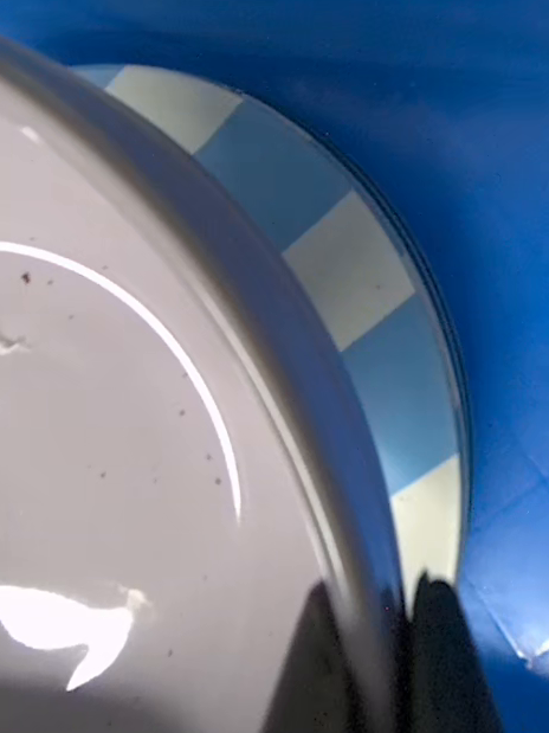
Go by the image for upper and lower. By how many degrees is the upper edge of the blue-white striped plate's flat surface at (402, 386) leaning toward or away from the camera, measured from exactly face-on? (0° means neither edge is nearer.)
11° toward
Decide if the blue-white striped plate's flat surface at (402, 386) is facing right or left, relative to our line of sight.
Left
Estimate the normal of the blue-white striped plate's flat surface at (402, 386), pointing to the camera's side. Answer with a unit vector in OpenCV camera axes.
(-0.40, 0.16, -0.90)
